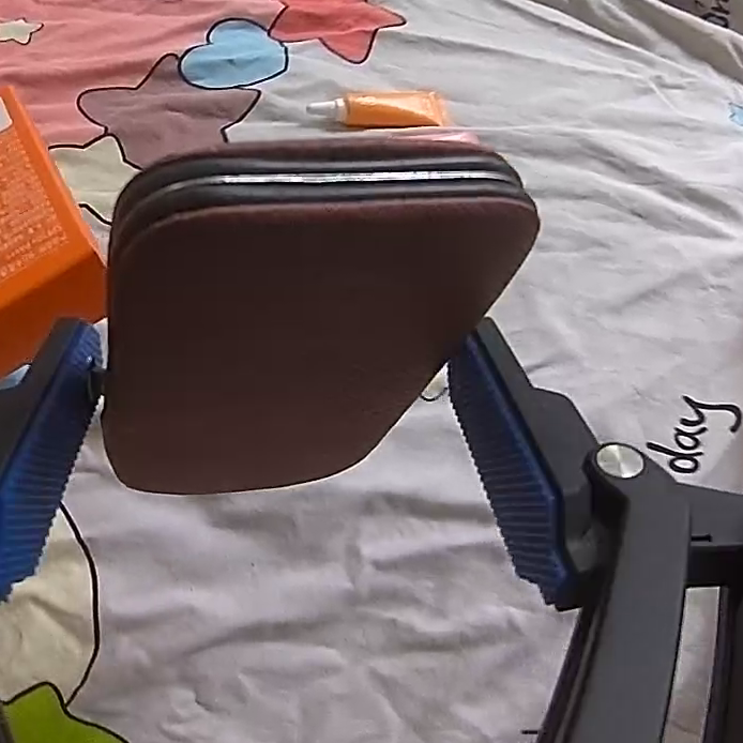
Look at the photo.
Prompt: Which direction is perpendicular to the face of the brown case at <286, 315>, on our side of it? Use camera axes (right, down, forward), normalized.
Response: [0.23, 0.85, -0.48]

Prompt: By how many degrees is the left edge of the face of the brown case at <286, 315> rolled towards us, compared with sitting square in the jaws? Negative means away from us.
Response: 8

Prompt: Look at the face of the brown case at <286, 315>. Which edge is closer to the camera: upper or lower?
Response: upper

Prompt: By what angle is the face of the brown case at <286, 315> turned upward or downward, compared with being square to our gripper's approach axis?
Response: down by 26 degrees

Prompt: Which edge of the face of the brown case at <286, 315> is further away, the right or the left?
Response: right

